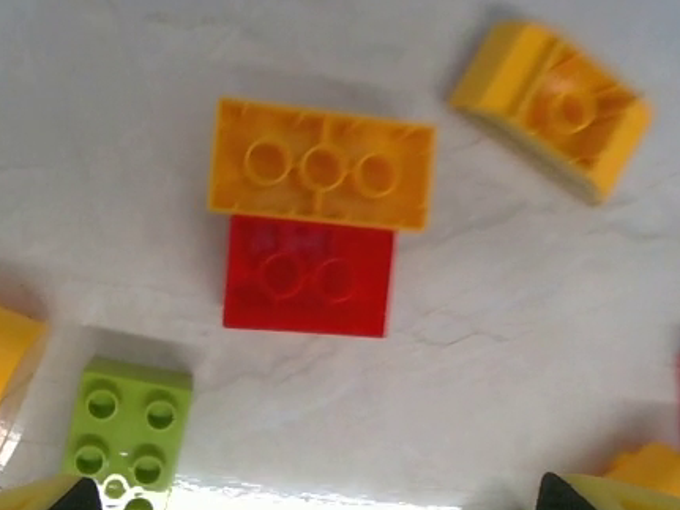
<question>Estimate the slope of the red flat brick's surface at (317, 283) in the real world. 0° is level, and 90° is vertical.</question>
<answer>2 deg</answer>
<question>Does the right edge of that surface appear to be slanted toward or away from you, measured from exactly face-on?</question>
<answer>away from me</answer>
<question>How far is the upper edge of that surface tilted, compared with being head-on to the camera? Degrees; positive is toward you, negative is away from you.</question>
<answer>4</answer>
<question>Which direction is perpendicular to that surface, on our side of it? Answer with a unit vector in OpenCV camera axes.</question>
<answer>[0.25, 0.03, -0.97]</answer>
